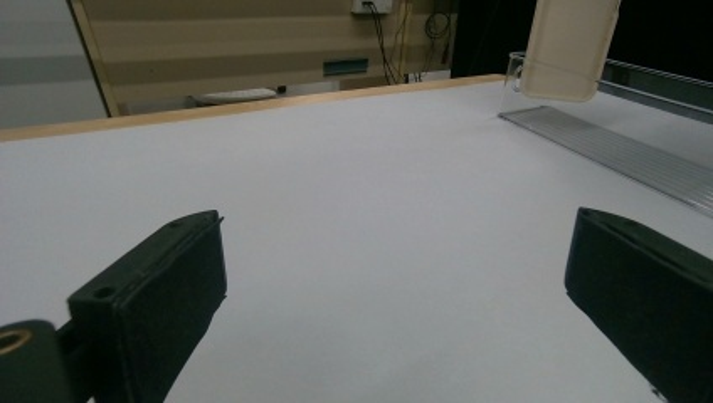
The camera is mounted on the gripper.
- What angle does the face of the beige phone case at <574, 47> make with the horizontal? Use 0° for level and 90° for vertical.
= 83 degrees
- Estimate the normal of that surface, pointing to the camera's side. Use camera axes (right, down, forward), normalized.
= (-0.32, 0.41, -0.85)
